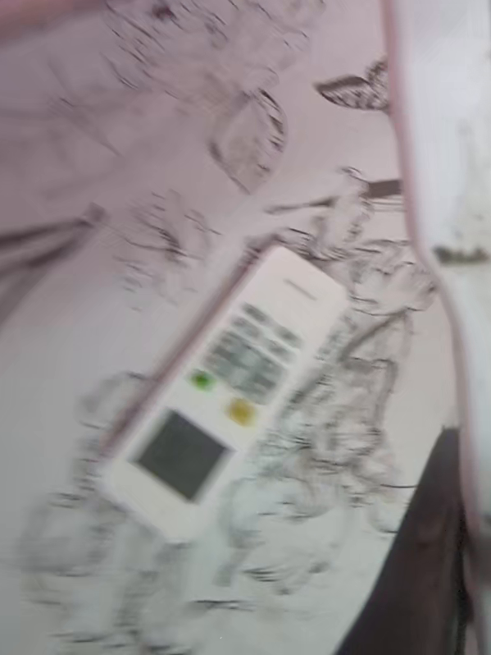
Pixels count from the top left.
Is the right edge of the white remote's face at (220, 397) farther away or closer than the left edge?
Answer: closer
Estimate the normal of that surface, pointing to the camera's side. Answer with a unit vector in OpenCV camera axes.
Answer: [-0.23, -0.13, -0.96]
